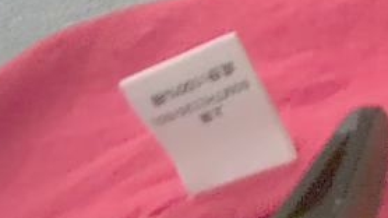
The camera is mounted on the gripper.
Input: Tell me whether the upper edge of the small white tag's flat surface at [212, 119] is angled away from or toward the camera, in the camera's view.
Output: toward
